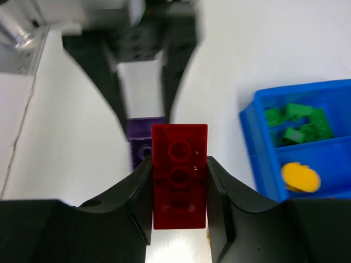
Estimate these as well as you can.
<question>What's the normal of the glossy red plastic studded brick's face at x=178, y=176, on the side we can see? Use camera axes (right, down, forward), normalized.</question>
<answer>x=0.01, y=0.08, z=-1.00</answer>
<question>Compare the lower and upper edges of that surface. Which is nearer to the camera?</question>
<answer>The upper edge.</answer>
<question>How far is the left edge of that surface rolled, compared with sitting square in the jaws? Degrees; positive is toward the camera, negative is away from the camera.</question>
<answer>2</answer>
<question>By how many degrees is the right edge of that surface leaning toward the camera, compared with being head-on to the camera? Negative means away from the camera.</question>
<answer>-1</answer>
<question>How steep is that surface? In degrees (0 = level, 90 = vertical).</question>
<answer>21 degrees.</answer>
